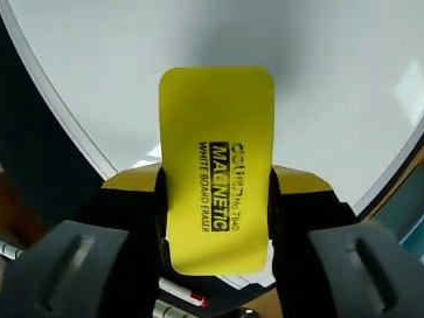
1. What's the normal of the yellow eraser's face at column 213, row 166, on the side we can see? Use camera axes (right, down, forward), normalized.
(0.00, 0.25, -0.97)
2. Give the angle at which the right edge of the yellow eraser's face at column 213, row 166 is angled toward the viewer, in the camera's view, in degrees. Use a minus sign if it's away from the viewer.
0
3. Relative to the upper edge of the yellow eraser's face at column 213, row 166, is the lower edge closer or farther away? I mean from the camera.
Farther away
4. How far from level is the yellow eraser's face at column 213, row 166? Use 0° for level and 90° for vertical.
4°
